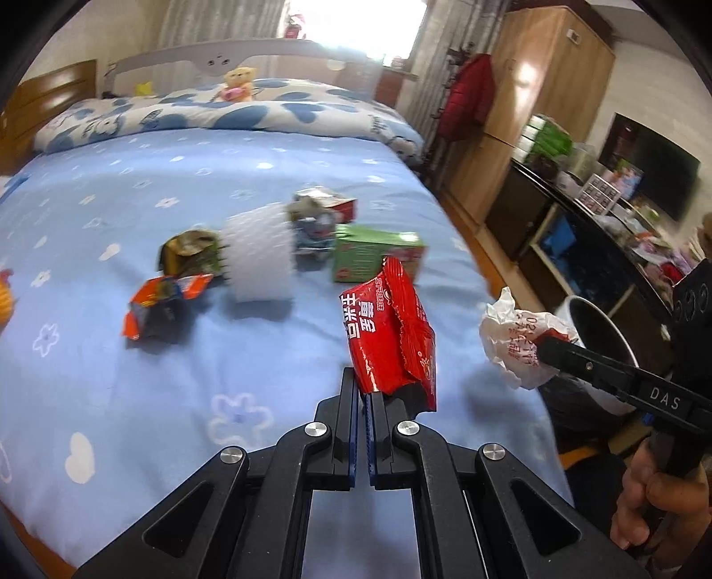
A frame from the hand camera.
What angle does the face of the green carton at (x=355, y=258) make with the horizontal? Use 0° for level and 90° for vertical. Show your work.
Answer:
Normal (right, down, forward): (0.00, 0.60, -0.80)
Up: (0.19, -0.74, -0.65)
Result: 85°.
